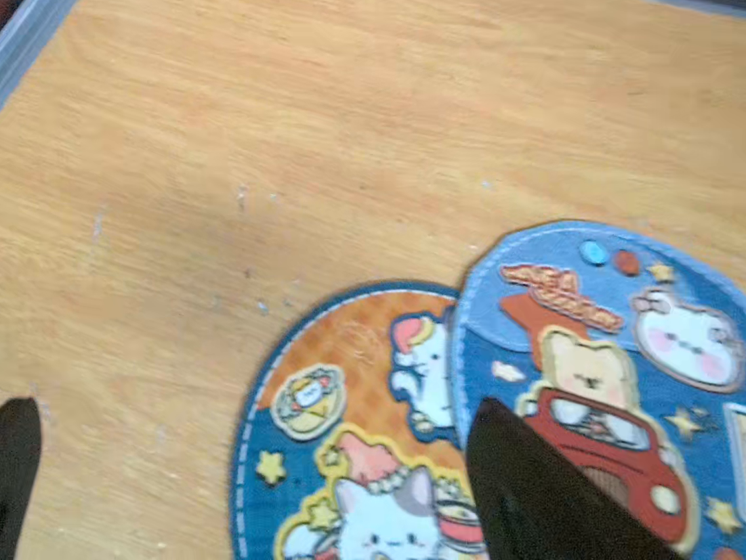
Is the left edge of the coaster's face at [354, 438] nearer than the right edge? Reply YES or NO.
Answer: YES
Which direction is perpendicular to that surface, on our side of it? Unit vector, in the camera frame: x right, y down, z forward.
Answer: x=0.26, y=-0.30, z=-0.92
